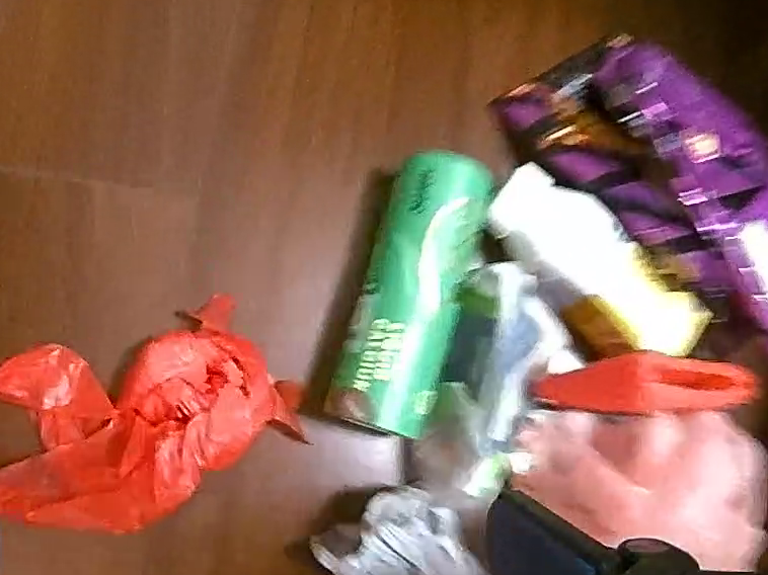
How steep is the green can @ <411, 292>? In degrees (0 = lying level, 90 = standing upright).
1°.

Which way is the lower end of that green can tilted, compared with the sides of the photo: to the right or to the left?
Left.

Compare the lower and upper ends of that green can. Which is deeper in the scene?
Upper.

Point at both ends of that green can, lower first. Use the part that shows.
<368, 433> and <451, 151>

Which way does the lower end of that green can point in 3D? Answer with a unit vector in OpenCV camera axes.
[-0.29, 0.95, -0.14]

